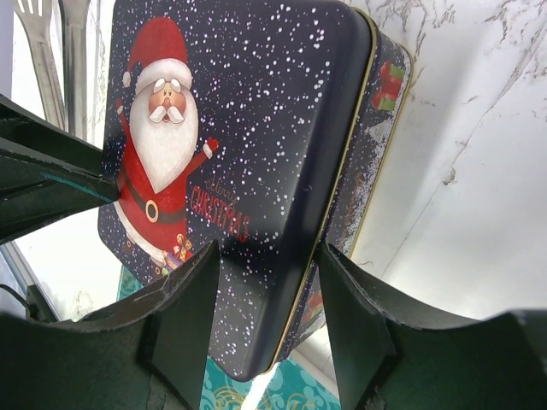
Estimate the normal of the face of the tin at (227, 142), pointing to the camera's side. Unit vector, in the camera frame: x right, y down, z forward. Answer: (-0.63, 0.09, -0.77)
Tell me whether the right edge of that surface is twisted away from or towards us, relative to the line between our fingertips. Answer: towards us
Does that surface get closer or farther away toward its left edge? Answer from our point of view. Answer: farther away
